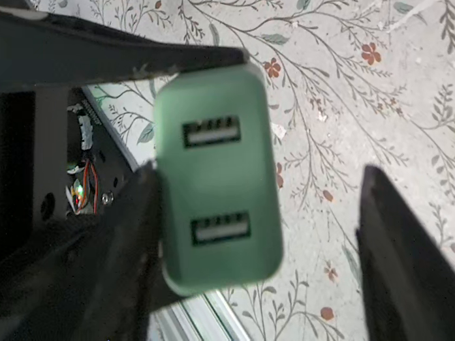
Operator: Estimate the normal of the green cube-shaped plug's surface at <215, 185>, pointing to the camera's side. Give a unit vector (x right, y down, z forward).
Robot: x=-0.01, y=0.24, z=-0.97
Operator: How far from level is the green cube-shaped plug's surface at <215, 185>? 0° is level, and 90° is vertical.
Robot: 45 deg
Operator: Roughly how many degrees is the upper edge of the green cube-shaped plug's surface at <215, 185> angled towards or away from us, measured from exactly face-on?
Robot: 15 deg towards us
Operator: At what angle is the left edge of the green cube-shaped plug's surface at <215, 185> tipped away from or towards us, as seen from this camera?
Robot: 2 deg away from us
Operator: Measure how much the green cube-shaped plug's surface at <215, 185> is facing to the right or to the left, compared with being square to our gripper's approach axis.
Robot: 4 deg to the right
